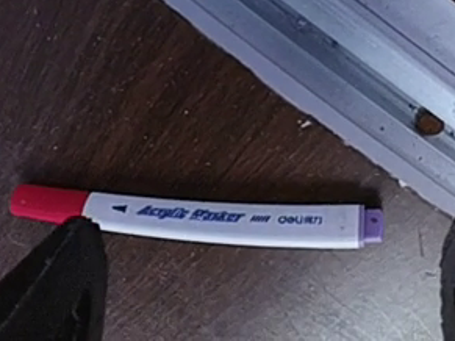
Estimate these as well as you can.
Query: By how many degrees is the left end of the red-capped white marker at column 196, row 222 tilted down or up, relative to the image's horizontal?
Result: 5 deg up
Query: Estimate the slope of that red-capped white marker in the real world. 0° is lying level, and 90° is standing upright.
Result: 1 deg
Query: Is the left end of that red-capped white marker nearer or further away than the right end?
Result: Further away
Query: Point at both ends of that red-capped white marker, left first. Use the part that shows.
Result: column 11, row 194 and column 383, row 228
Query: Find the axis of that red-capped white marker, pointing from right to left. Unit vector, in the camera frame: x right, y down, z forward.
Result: x=-0.96, y=-0.04, z=0.27
